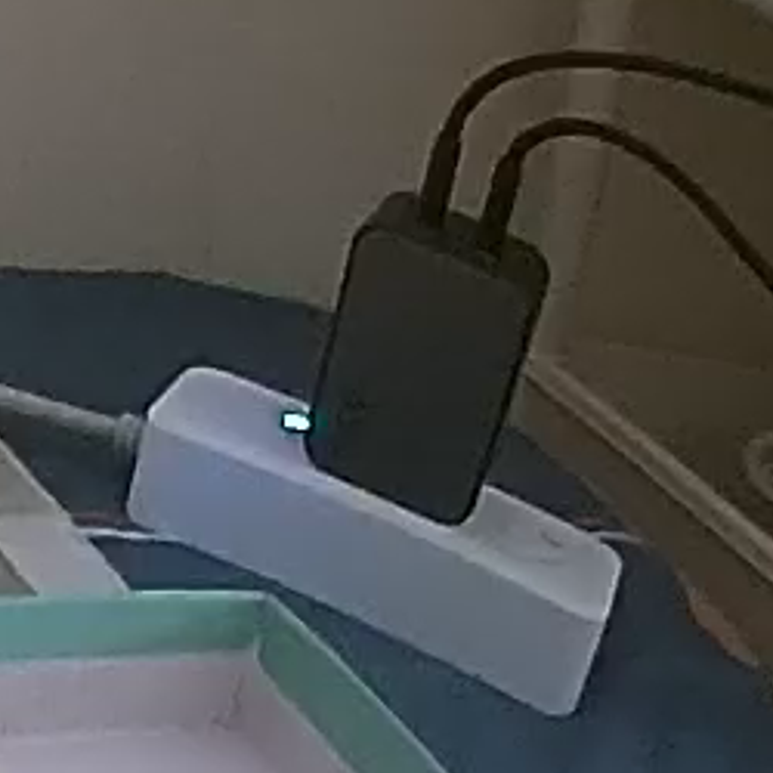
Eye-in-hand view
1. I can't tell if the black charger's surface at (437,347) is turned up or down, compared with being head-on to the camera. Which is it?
down
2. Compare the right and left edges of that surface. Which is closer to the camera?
the right edge
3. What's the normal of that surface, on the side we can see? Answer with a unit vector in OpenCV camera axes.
x=-0.21, y=0.31, z=-0.93
